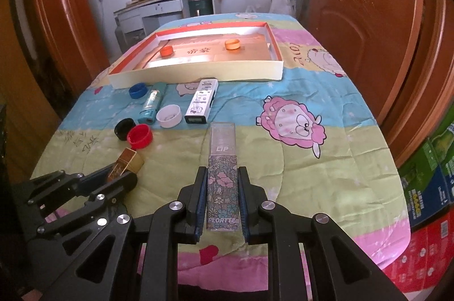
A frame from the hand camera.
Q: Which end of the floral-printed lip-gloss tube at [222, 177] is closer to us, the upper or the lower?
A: The lower end
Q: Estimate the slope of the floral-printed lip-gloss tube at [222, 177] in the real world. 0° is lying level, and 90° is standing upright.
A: 7 deg
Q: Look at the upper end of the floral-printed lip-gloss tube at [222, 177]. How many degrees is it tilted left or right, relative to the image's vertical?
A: 0 deg
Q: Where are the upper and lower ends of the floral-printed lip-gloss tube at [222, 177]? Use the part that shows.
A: [222, 122] and [222, 231]
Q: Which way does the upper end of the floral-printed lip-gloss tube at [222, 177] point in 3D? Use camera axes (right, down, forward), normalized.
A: [-0.01, -0.89, 0.46]
